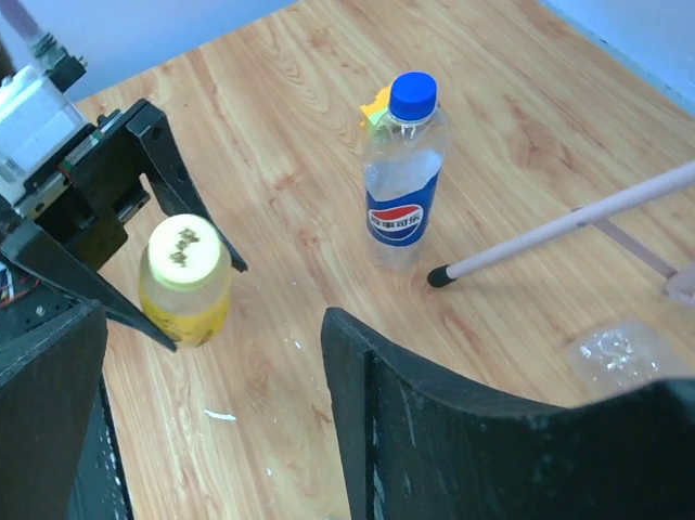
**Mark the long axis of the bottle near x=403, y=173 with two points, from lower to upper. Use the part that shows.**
x=389, y=267 and x=418, y=72

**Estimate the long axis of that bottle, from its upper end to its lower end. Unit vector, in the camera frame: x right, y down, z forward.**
(-0.02, 0.60, 0.80)

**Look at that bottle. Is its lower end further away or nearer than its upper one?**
further away

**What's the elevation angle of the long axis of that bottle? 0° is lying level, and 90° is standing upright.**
80°

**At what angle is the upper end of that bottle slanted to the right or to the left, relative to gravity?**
0°

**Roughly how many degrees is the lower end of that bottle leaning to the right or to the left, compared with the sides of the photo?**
to the left by 9°

